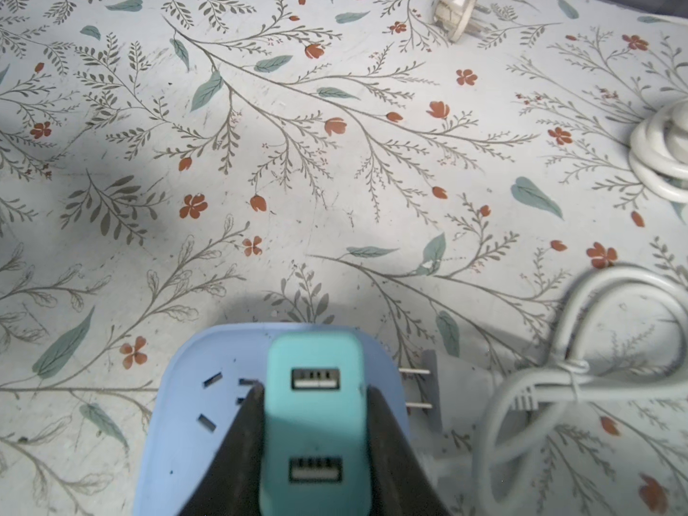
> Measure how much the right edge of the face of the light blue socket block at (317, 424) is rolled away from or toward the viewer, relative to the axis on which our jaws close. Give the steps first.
Normal (right, down, forward): x=0.07, y=-0.28, z=-0.96
Line between the fingertips: x=1.00, y=-0.01, z=0.09
Result: Toward the viewer by 1 deg
